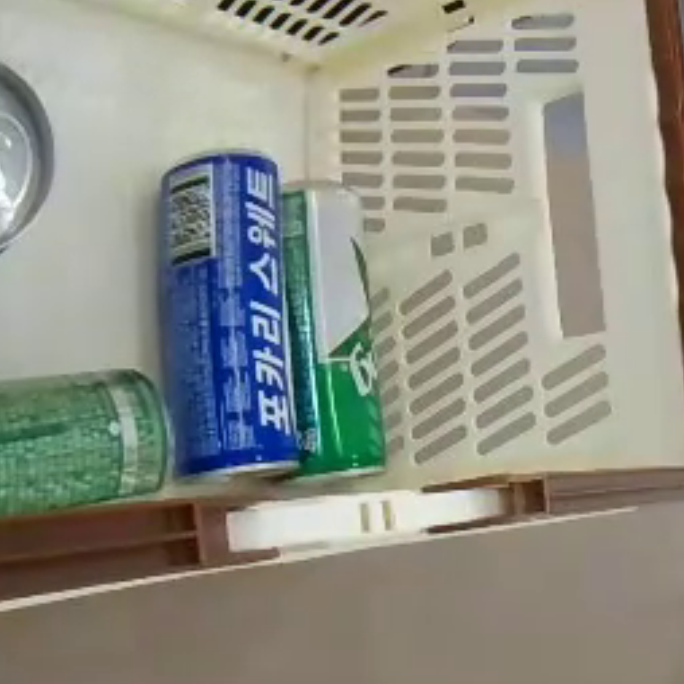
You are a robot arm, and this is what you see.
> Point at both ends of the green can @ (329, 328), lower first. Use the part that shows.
(341, 475) and (322, 182)
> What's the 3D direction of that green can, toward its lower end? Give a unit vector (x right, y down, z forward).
x=0.08, y=0.98, z=-0.16
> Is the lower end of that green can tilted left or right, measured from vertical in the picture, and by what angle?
4 degrees right
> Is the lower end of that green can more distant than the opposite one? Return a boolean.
false
